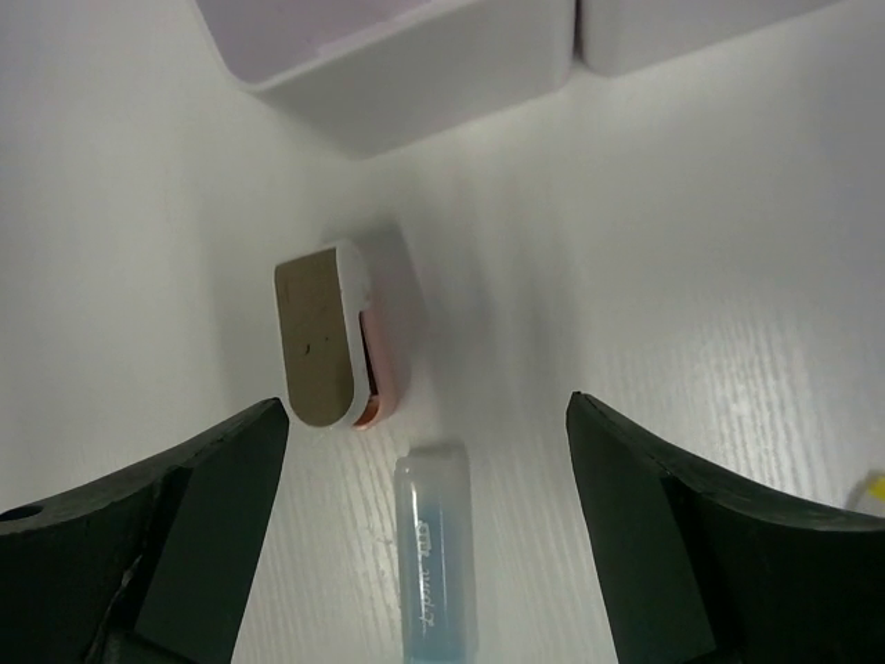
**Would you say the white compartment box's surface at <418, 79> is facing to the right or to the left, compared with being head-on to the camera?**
right

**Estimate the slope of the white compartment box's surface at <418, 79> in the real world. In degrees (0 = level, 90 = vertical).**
89°

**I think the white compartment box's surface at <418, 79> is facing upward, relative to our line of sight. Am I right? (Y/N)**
N

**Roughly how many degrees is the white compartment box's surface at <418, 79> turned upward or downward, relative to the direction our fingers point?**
down by 39°

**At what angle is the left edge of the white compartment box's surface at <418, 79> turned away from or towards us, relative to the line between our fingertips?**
towards by 14°

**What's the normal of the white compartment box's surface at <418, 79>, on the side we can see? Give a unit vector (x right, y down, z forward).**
(0.25, 0.97, -0.03)

